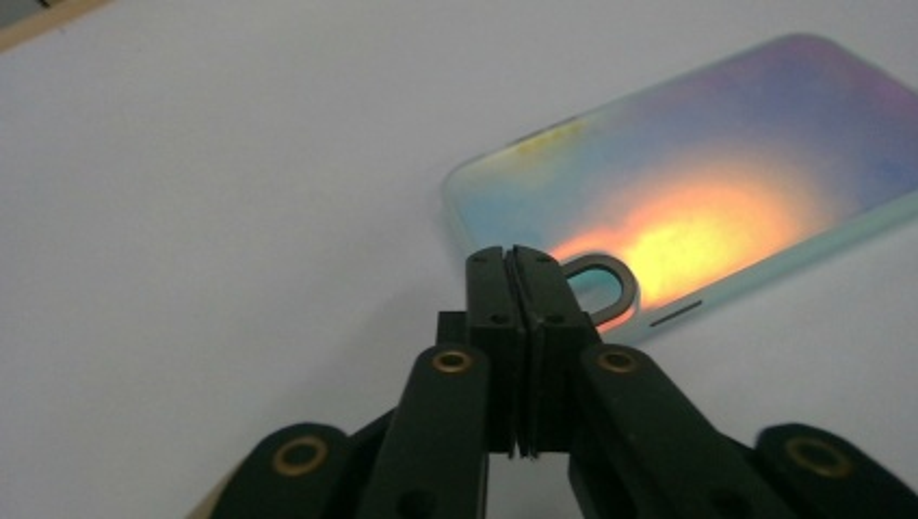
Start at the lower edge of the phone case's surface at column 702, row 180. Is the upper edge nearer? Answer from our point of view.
no
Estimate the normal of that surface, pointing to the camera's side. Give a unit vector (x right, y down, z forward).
[-0.17, -0.50, -0.85]
